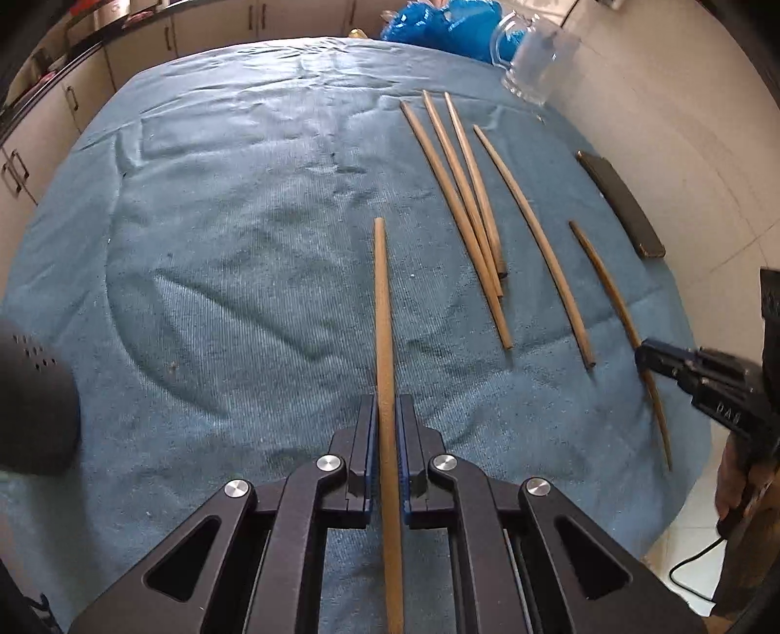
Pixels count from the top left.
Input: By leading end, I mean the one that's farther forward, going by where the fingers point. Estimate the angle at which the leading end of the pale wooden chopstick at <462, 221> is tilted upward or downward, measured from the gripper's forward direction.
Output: 56° upward.
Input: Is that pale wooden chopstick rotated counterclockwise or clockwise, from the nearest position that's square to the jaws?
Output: Counterclockwise.
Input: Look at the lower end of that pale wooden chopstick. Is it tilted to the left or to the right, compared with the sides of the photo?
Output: To the right.
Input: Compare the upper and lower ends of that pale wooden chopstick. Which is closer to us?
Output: The lower end.
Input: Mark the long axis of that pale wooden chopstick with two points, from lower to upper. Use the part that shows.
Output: <507, 348> and <403, 101>
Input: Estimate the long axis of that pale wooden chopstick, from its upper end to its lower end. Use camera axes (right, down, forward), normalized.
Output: [0.21, 0.92, -0.33]
